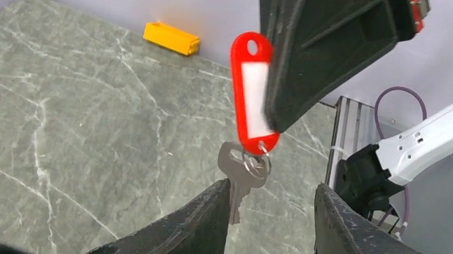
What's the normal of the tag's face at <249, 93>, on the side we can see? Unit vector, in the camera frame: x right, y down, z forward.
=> [0.59, -0.01, -0.80]
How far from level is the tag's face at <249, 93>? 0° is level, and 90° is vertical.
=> 44 degrees
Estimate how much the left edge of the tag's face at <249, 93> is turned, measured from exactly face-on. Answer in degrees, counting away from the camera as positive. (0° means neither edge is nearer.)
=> -40
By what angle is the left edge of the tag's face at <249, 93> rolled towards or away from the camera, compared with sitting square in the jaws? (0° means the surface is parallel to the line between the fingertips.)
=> Towards the camera by 46 degrees
